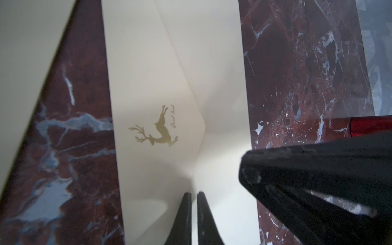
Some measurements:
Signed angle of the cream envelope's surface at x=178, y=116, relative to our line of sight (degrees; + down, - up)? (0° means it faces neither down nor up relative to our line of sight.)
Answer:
-5
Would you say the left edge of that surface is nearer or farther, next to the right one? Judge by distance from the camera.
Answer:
nearer
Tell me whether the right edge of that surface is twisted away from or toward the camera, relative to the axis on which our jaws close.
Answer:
away
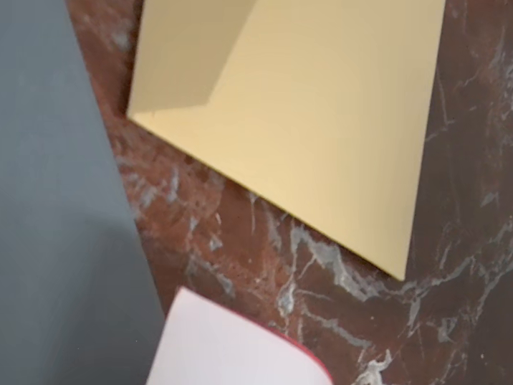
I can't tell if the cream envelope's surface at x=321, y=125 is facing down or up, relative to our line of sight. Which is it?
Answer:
up
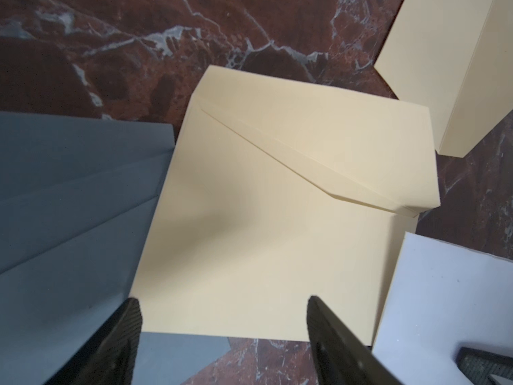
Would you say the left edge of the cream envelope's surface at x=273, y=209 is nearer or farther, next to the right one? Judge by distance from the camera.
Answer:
nearer
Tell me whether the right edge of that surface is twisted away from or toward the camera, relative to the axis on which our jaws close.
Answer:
away
